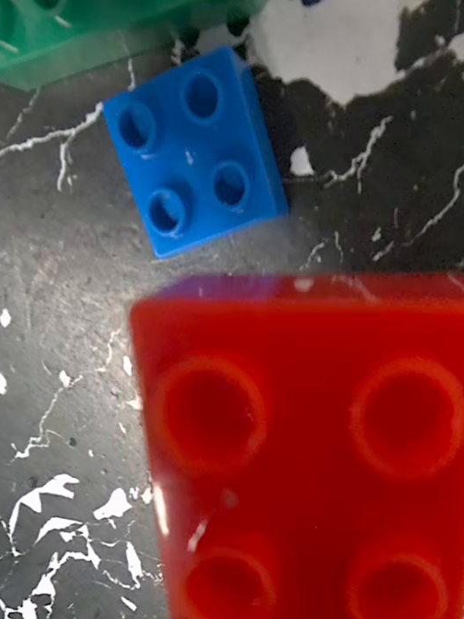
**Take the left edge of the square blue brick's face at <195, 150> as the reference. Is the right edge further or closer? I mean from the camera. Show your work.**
Normal (right, down, forward): (-0.24, 0.13, -0.96)
Result: Closer

